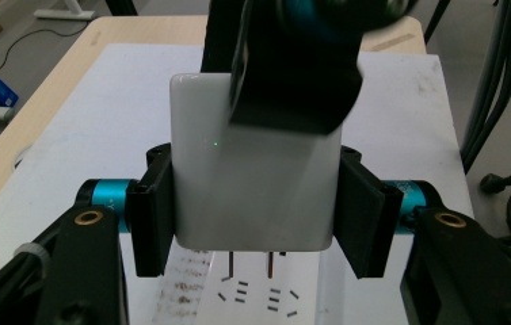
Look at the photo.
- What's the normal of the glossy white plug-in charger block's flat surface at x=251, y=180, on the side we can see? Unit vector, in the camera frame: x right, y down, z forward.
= [0.09, 0.23, -0.97]
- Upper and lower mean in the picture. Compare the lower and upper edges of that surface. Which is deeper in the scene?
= Lower.
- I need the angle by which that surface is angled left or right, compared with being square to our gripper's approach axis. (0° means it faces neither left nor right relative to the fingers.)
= Left by 1°.
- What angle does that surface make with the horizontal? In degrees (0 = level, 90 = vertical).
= 48°.
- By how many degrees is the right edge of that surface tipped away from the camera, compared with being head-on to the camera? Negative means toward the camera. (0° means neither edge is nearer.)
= 5
